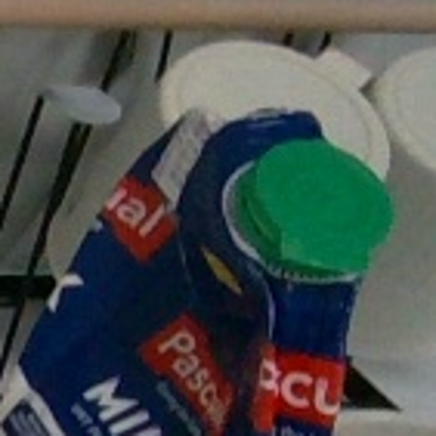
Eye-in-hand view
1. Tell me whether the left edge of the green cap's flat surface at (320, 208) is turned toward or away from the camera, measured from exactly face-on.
Toward
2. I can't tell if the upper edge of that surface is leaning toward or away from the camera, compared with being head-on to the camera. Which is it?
Away
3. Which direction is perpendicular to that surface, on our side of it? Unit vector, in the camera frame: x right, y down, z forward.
x=0.37, y=-0.52, z=-0.77
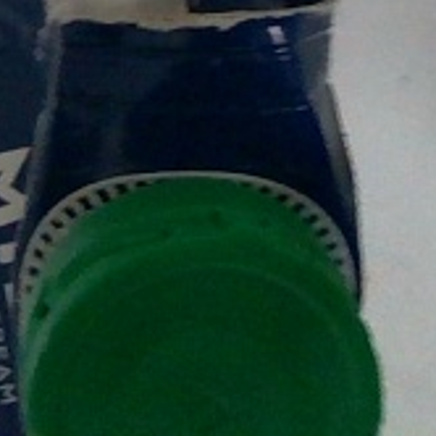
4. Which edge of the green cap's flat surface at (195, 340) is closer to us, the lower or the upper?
Upper
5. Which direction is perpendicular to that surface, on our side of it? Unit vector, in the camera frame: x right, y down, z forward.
x=0.10, y=0.36, z=-0.93
